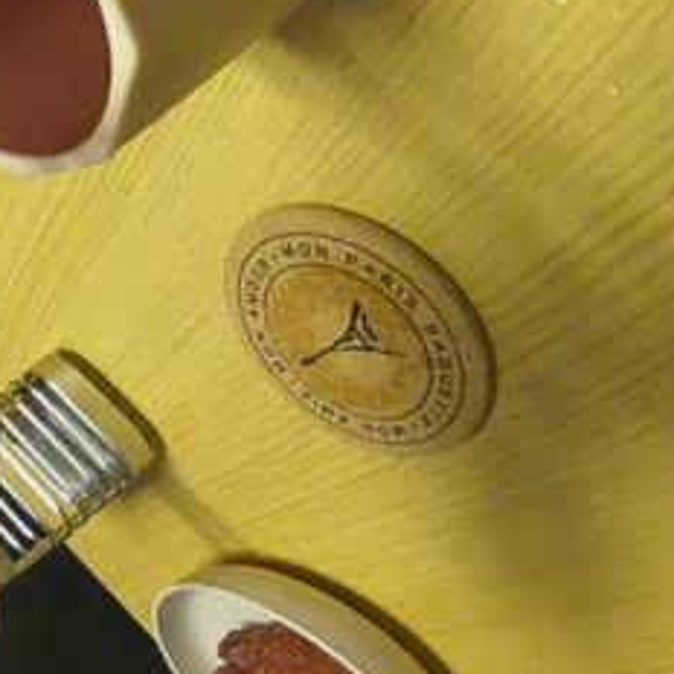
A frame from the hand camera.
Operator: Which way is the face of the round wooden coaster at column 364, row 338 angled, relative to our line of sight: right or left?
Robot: Left
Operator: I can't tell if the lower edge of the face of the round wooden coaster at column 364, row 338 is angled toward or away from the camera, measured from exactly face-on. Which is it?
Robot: Away from the camera
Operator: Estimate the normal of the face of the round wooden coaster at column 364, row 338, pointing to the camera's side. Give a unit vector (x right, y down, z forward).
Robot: [-0.57, 0.56, -0.60]
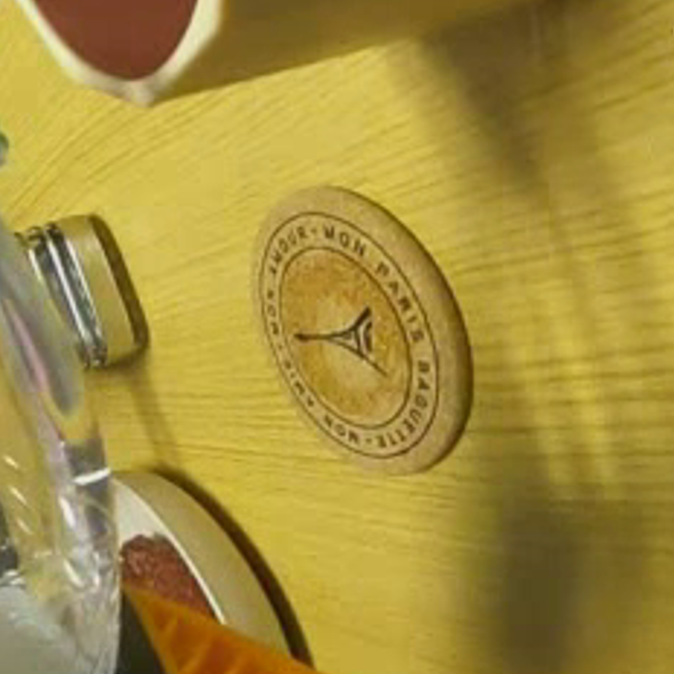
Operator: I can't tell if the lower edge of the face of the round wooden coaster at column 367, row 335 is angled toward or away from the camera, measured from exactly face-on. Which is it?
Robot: Away from the camera
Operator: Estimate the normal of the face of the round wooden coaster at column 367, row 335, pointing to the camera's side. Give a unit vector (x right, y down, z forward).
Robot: [-0.77, 0.30, -0.56]
